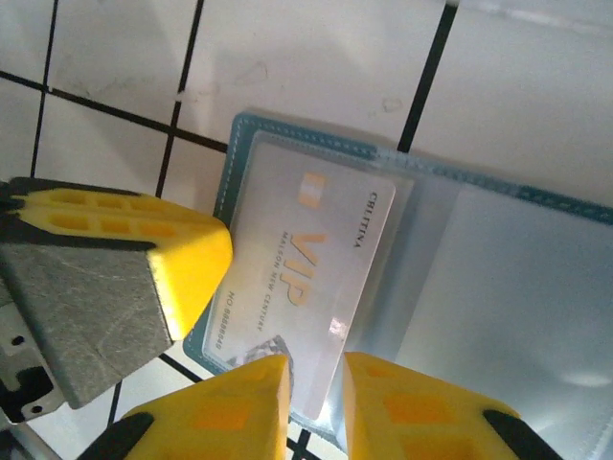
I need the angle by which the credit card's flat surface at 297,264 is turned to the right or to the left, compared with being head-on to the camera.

left by 28 deg

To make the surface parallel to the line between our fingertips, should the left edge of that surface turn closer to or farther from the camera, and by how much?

turn it closer to the camera by 26 deg

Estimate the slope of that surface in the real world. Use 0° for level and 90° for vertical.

5 deg

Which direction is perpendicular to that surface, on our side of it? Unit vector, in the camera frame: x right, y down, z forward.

[-0.45, 0.04, -0.89]

